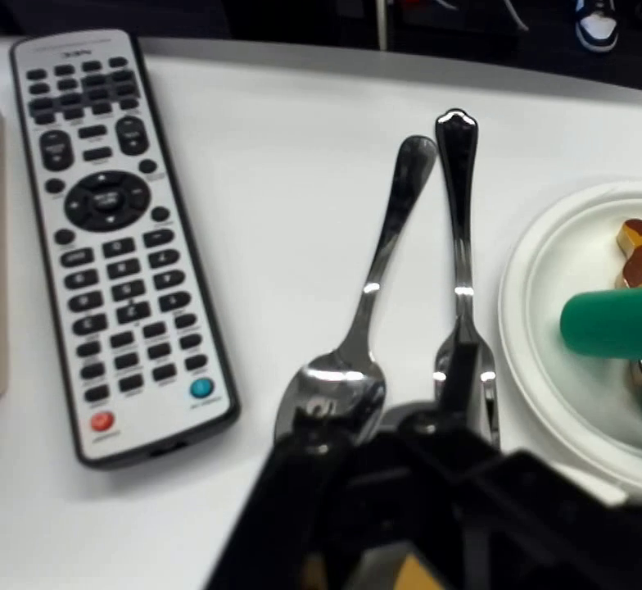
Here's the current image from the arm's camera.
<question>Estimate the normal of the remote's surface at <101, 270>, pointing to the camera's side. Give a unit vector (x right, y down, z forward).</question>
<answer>x=-0.12, y=-0.47, z=-0.88</answer>
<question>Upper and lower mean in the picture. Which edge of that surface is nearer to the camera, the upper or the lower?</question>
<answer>lower</answer>
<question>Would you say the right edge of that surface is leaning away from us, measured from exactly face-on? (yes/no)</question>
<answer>no</answer>
